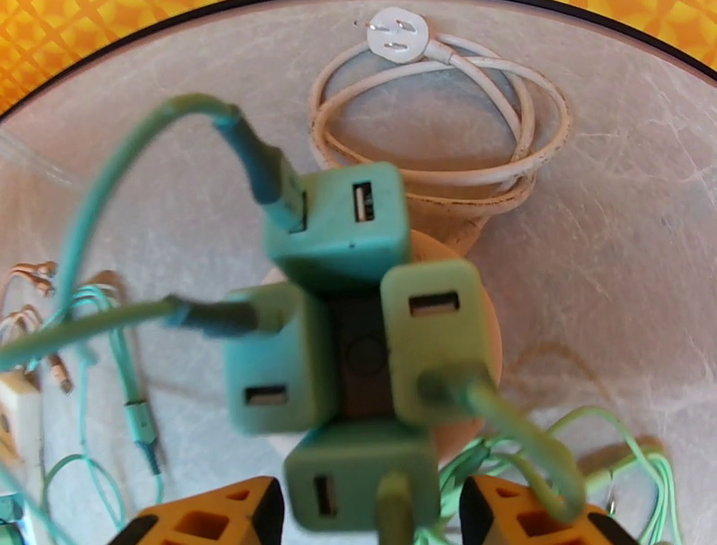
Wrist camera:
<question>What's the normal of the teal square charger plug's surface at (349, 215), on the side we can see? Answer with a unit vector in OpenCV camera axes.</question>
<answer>x=-0.14, y=-0.23, z=-0.96</answer>
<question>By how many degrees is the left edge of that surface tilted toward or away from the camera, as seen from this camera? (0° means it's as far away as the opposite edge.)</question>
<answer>away from the camera by 10°</answer>
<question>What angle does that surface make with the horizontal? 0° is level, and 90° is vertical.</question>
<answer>1°</answer>
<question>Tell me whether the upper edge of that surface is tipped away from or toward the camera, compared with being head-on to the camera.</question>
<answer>away from the camera</answer>
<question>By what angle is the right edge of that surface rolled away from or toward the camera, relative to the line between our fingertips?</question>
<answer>toward the camera by 6°</answer>
